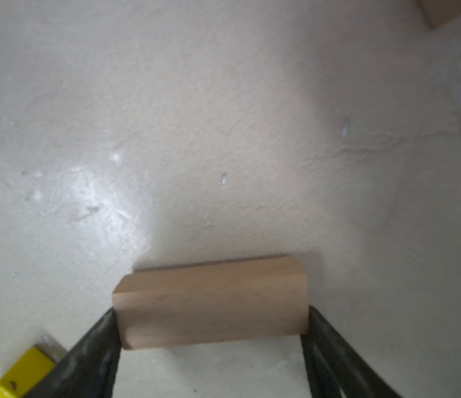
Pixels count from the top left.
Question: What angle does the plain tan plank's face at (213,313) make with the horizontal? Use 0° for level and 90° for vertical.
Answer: 3 degrees

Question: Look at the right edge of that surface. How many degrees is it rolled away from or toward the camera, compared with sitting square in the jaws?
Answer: toward the camera by 2 degrees

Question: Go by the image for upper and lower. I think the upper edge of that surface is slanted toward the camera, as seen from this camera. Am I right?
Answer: yes

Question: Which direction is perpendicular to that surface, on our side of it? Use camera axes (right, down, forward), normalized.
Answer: x=0.06, y=0.16, z=-0.99

